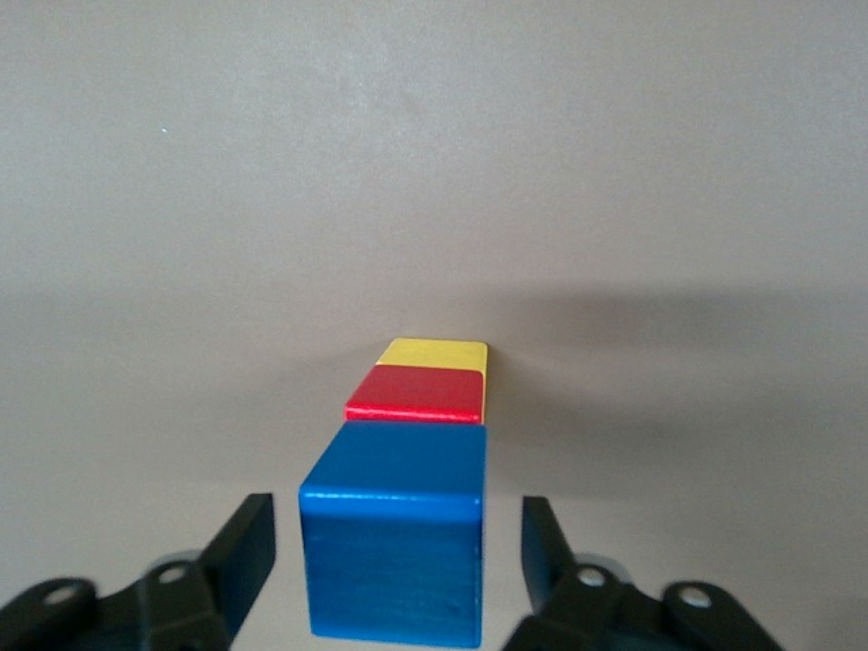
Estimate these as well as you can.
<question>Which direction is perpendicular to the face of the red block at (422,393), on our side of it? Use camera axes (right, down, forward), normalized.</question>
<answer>[0.01, -0.97, -0.24]</answer>
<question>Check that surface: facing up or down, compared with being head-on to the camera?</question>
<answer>up</answer>
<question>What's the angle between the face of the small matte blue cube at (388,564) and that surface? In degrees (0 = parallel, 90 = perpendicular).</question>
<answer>88°</answer>
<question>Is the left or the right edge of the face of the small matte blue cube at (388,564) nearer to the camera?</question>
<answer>right</answer>
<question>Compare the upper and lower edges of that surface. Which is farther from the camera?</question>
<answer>lower</answer>
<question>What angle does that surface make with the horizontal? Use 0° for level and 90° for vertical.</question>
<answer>2°</answer>
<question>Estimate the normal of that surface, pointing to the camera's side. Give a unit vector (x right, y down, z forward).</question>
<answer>[-0.12, 0.21, -0.97]</answer>
